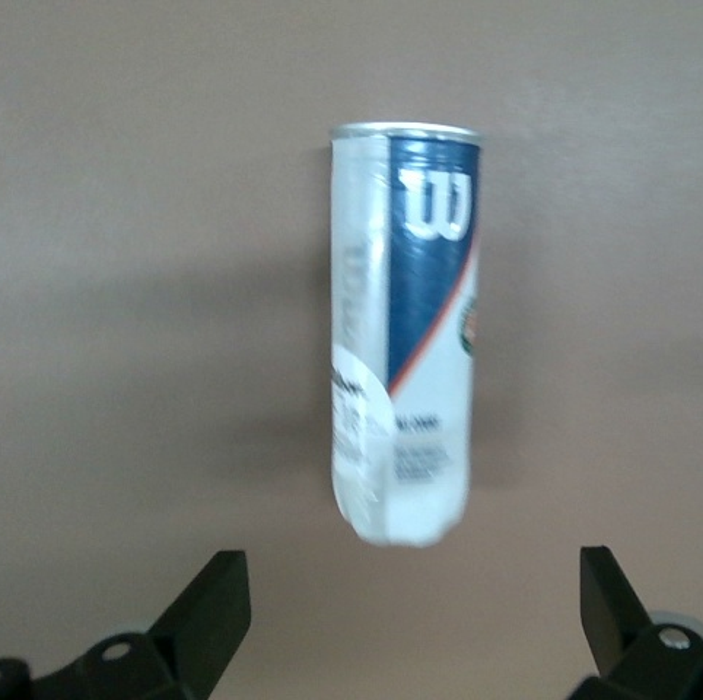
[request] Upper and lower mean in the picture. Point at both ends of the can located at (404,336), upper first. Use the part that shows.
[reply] (403,122) and (406,546)
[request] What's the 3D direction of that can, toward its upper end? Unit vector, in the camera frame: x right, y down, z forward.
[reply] x=-0.03, y=-0.96, z=-0.26
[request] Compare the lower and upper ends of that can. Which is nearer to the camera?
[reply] upper
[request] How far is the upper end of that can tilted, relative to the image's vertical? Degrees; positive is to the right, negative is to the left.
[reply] 0
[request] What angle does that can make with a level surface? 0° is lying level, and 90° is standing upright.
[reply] 1°
